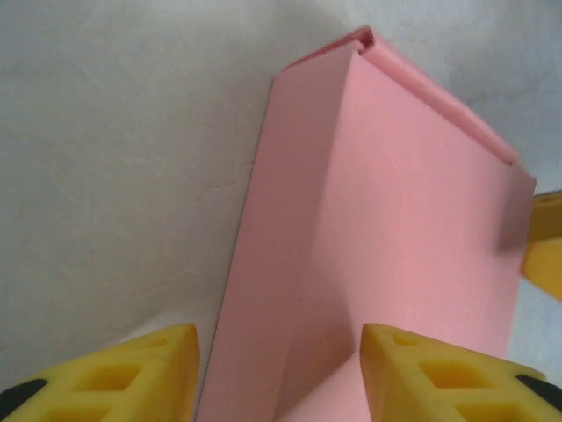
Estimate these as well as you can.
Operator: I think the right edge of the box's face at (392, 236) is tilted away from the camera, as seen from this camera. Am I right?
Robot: Yes
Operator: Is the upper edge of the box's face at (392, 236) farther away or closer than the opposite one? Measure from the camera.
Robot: Closer
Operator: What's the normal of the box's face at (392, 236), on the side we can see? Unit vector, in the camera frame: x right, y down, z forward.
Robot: [0.57, 0.08, -0.82]
